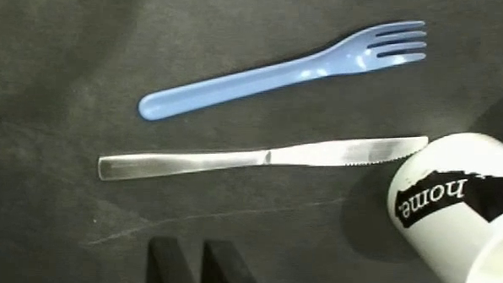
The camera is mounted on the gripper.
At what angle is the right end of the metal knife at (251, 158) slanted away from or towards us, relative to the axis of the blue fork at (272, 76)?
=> Away from us by 6°.
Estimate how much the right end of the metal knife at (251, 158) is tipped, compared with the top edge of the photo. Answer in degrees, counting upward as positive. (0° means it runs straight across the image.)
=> 4
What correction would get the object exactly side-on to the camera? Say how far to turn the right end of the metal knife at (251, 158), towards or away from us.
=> Turn it towards us by 13°.
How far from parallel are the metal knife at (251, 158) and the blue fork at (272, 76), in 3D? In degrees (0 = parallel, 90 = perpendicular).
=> 12°.
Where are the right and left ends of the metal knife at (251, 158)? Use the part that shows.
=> (427, 147) and (98, 169)
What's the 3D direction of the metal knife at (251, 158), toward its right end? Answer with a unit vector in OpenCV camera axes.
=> [0.97, -0.05, 0.22]
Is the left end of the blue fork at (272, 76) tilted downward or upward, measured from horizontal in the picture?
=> Downward.
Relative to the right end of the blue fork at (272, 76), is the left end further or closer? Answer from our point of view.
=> Closer.
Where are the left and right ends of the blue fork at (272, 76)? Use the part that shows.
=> (139, 111) and (426, 35)
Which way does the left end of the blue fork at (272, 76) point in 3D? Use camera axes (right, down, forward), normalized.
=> [-0.96, 0.24, -0.12]
